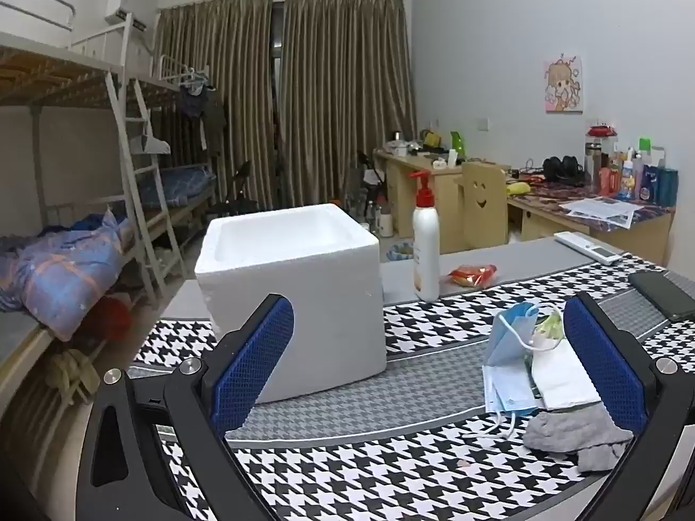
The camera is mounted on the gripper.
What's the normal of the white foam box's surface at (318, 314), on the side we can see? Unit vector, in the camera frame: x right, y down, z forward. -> x=0.30, y=0.35, z=-0.89
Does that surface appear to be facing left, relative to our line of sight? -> No
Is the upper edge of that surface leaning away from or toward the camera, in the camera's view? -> Toward the camera
